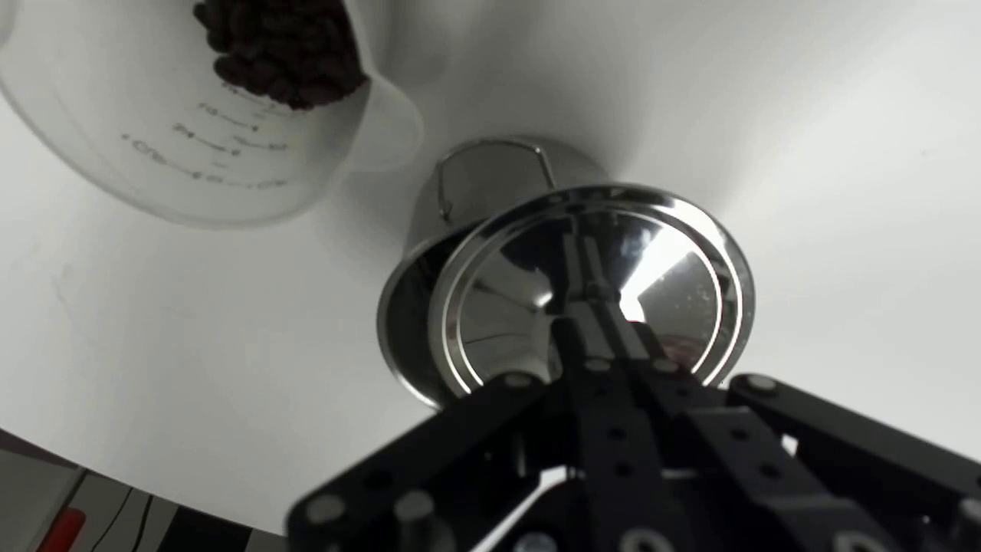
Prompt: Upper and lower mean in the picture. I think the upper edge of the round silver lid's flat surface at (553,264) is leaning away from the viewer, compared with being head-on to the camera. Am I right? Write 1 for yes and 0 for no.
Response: 0

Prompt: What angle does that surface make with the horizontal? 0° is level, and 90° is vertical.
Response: 12 degrees

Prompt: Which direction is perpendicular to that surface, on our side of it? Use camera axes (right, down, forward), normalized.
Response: [-0.04, 0.43, -0.90]

